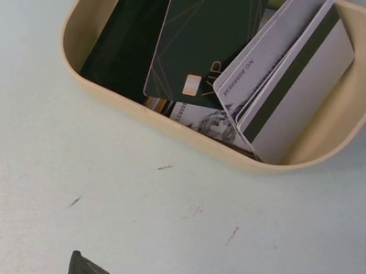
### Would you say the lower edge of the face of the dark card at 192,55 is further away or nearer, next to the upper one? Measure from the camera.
nearer

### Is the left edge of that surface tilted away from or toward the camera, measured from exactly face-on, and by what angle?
away by 6 deg

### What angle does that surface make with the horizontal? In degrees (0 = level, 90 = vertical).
11 deg

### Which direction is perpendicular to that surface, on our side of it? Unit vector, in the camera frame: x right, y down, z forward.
[-0.09, -0.23, -0.97]

